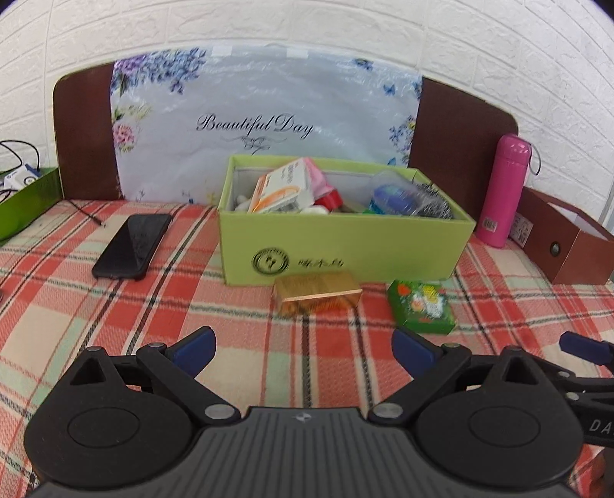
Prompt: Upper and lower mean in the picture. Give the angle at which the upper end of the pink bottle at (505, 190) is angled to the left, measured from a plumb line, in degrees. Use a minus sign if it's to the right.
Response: 6

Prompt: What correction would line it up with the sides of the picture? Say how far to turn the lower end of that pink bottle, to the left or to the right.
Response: Turn it right by 15 deg.

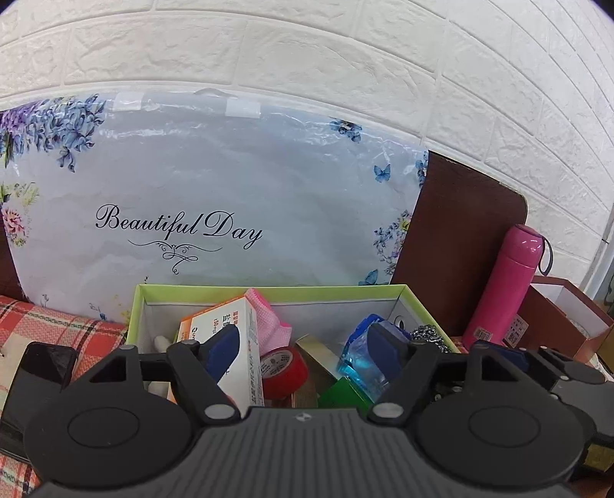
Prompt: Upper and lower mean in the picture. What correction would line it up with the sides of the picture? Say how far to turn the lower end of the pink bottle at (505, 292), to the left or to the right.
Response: Turn it right by 25 deg.

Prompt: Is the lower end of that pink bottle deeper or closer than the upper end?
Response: Deeper.

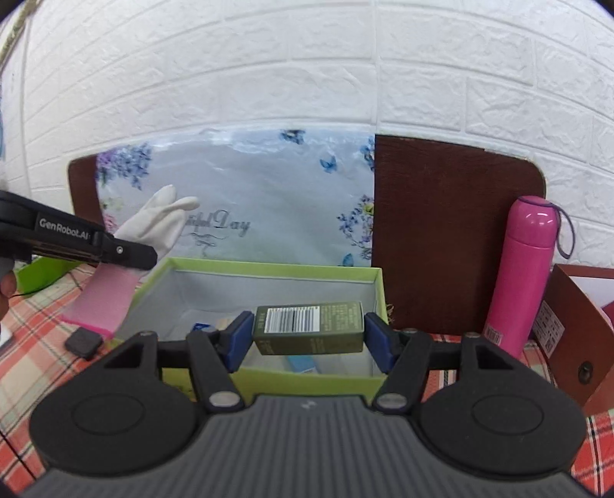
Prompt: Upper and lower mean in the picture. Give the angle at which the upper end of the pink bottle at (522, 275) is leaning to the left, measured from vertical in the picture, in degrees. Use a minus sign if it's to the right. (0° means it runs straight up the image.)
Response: -13

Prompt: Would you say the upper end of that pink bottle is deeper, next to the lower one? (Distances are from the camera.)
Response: No.

